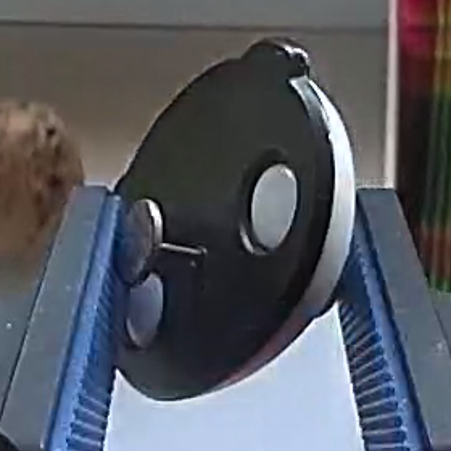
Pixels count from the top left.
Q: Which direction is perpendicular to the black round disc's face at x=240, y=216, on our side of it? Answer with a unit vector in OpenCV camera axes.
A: x=-0.76, y=-0.19, z=-0.62
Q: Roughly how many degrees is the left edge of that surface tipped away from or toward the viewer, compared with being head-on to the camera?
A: 50 deg away from the viewer
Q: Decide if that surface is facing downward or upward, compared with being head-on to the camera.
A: upward
